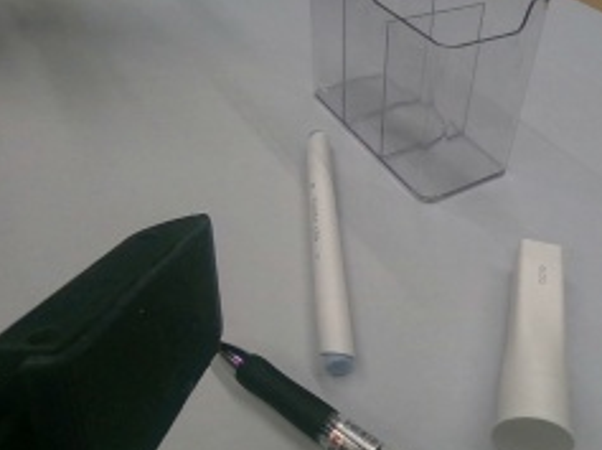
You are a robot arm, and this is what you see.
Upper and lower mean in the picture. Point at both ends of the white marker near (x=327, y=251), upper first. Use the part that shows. (x=316, y=131) and (x=337, y=375)
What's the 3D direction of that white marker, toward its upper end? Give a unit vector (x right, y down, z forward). [-0.03, -0.69, 0.73]
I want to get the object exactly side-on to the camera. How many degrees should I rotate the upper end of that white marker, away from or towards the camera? turn it 46° towards the camera
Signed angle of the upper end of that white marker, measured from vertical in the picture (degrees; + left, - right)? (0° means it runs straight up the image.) 5
